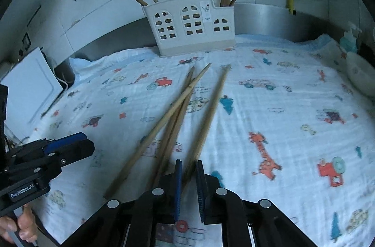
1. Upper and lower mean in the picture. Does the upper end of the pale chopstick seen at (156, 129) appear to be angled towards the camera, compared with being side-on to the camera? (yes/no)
No
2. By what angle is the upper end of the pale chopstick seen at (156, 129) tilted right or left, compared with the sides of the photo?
Right by 38 deg
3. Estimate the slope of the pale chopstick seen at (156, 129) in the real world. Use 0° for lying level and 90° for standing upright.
2 deg
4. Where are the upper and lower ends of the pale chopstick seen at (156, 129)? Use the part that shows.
(211, 63) and (106, 199)
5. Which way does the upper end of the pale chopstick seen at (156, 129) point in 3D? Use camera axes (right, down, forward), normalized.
(0.51, -0.73, 0.46)
